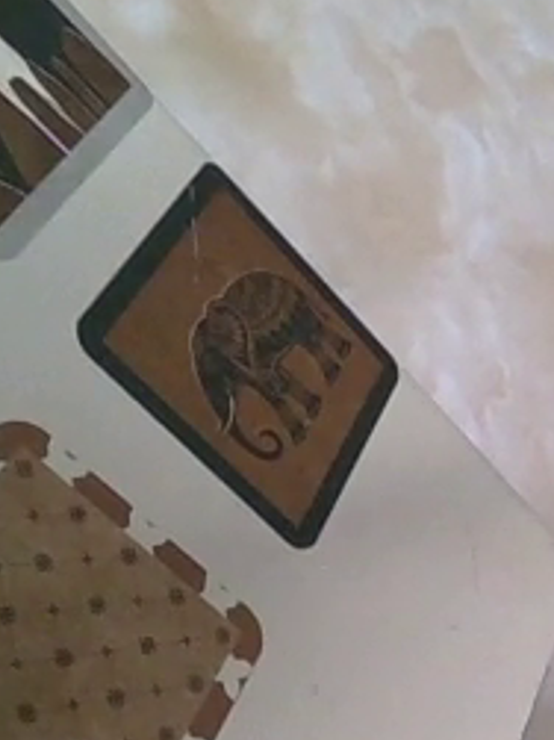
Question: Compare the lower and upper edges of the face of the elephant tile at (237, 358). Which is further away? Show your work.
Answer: Normal (right, down, forward): (0.57, -0.38, -0.72)
Result: upper

